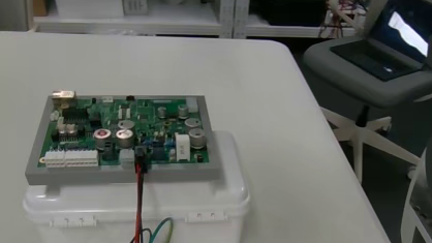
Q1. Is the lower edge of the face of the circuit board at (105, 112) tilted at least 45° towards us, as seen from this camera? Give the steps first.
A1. Normal (right, down, forward): (0.04, -0.88, -0.48)
Result: yes

